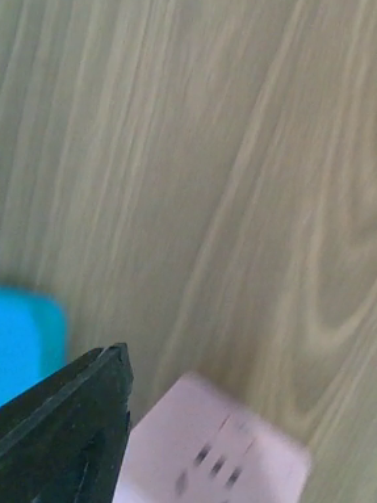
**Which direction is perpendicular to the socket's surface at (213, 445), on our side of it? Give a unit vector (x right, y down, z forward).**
x=0.44, y=-0.80, z=-0.40

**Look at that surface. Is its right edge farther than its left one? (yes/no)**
yes

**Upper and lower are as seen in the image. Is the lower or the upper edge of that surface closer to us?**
lower

